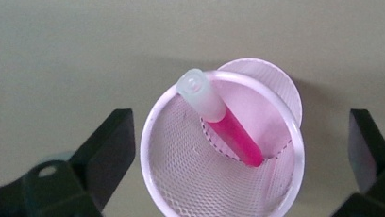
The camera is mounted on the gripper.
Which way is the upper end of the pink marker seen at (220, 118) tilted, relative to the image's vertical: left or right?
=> left
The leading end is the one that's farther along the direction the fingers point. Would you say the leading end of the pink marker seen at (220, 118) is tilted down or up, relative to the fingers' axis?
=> down
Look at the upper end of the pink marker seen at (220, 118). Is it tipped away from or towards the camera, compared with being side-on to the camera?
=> towards
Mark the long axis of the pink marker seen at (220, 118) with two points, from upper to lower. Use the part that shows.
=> (184, 74) and (259, 165)
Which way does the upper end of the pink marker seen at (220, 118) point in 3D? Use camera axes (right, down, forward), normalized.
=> (-0.38, -0.40, -0.83)
